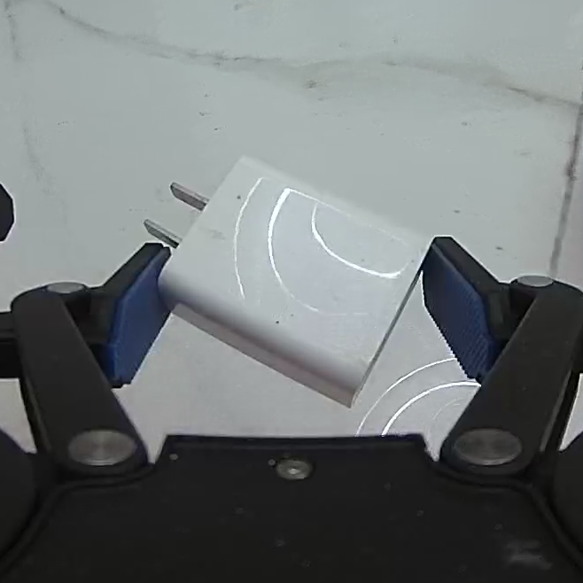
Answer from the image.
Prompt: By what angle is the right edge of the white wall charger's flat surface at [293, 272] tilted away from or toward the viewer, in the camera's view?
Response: 0°

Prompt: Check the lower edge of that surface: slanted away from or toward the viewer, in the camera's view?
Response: Toward

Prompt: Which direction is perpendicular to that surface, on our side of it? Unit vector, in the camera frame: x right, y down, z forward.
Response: [0.00, -0.37, -0.93]

